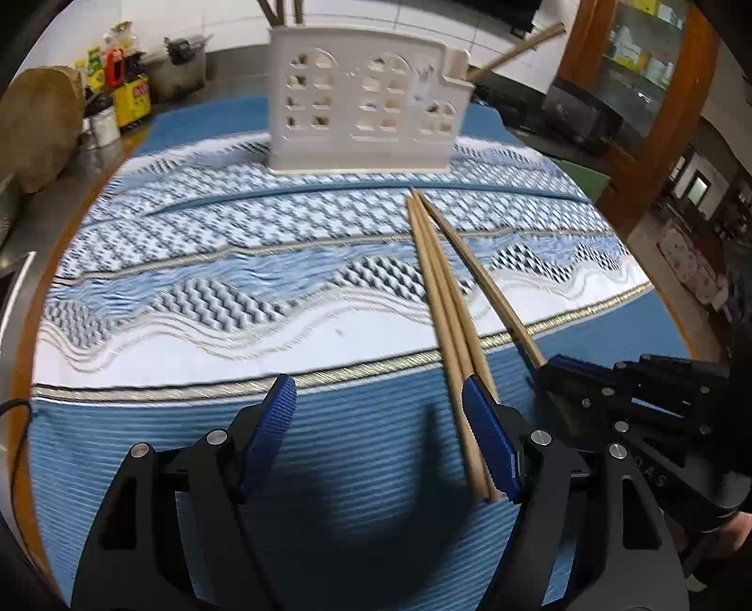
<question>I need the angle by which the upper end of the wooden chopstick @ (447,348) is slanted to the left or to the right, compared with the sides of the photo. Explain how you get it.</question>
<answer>Ends: upper (406,196); lower (477,500)
Result: 13° left.</answer>
